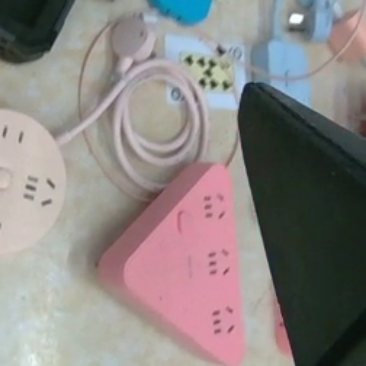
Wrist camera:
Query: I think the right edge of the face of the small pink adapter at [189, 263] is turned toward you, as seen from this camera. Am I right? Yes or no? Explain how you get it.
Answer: Normal (right, down, forward): x=0.69, y=-0.03, z=-0.72
Result: No.
